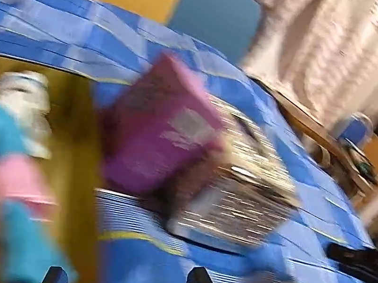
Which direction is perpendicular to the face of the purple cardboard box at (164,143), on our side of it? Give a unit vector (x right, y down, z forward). [0.20, 0.58, -0.79]
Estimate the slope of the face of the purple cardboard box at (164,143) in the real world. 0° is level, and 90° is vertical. 89°
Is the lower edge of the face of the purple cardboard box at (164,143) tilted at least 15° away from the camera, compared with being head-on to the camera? yes
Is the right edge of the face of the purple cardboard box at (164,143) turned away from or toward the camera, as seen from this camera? away
